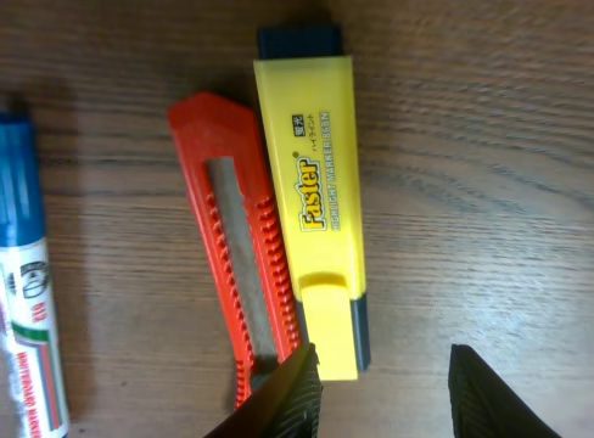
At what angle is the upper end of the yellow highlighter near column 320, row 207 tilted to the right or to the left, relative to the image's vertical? Left by 7 degrees
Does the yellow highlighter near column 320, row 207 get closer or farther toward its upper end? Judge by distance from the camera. Closer
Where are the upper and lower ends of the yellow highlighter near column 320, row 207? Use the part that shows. column 296, row 27 and column 343, row 381
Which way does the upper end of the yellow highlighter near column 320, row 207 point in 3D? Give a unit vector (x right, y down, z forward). [-0.14, -0.92, -0.37]
